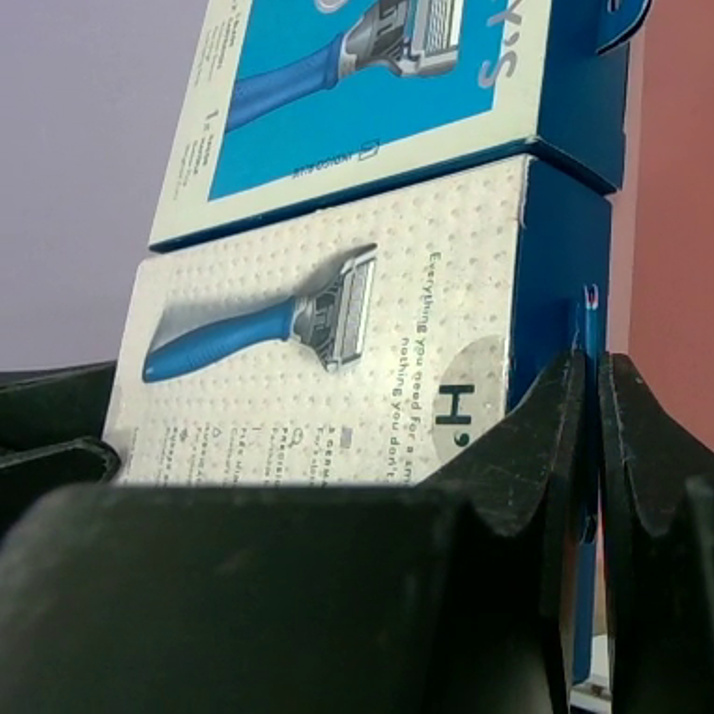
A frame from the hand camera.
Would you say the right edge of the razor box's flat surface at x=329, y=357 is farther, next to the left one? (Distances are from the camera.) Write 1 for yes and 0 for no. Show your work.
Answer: Normal (right, down, forward): x=-0.79, y=-0.16, z=-0.59
Result: 0
